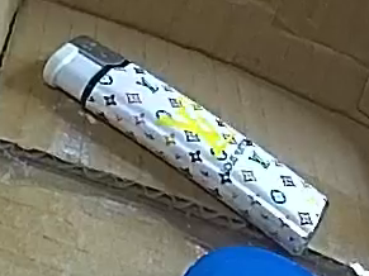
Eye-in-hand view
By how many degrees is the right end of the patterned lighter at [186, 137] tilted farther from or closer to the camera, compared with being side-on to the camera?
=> 7 degrees closer to the camera.
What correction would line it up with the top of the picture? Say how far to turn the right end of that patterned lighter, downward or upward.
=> Turn it 35 degrees upward.
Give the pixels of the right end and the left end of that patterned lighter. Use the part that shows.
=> [314, 234] and [51, 51]
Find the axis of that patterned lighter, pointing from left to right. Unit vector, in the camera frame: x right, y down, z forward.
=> (0.84, 0.54, -0.12)
